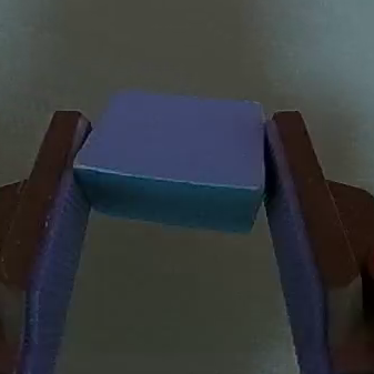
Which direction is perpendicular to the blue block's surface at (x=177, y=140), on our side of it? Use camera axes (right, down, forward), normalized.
(0.06, -0.79, -0.60)
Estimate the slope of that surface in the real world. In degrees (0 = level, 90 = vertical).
28 degrees.
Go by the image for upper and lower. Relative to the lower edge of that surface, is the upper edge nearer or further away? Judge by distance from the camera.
Further away.
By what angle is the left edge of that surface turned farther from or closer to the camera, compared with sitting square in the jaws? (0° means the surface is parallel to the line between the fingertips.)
Closer by 3 degrees.
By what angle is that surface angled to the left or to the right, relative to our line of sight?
Right by 6 degrees.
